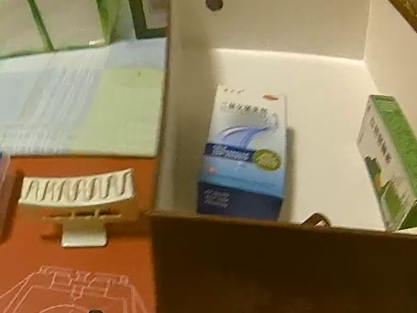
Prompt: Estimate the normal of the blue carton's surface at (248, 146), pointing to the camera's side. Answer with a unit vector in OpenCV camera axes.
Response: (0.05, -0.71, -0.71)

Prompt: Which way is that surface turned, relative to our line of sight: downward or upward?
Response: Up.

